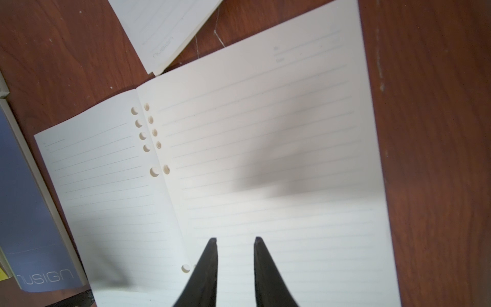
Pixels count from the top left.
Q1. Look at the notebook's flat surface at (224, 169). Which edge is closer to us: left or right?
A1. Right

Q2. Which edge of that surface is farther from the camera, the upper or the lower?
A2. Lower

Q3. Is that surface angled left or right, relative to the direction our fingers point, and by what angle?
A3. 14 degrees left

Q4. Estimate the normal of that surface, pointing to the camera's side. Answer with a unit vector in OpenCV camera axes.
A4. (-0.22, 0.22, -0.95)

